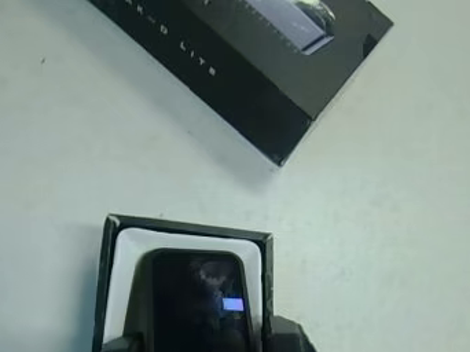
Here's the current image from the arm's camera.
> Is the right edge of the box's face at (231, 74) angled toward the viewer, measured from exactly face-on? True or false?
True.
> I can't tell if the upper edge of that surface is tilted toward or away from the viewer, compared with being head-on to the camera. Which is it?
Toward.
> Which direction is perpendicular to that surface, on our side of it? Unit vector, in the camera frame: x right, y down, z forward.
[-0.55, 0.57, -0.61]
